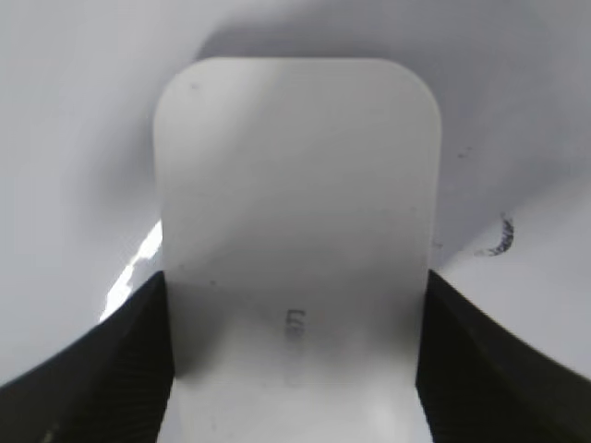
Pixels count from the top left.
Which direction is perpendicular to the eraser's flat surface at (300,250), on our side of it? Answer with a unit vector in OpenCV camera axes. (-0.03, 0.28, -0.96)
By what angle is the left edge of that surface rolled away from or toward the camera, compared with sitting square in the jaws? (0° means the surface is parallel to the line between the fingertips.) 3 degrees away from the camera
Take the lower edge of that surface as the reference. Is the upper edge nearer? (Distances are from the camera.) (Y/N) Y
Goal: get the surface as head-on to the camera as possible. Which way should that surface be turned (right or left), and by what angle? turn it 1 degree right
